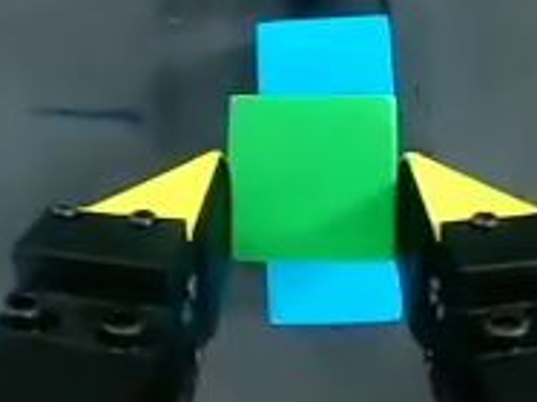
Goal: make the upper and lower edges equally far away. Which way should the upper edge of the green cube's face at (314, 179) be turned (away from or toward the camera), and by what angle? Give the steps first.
Normal (right, down, forward): (-0.12, 0.06, -0.99)
Result: turn it away from the camera by 2 degrees
